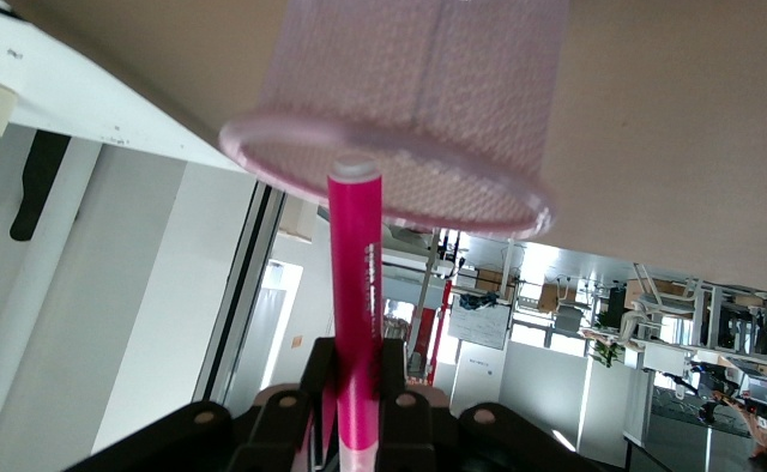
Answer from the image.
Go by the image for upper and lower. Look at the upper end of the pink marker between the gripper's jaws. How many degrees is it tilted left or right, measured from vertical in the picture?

0°.

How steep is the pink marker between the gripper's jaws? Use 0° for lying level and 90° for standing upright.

59°.

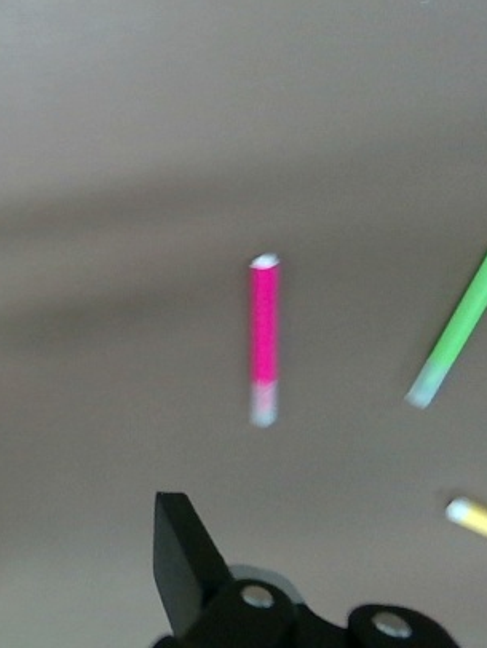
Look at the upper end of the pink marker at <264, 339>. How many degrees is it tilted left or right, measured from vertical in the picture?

0°.

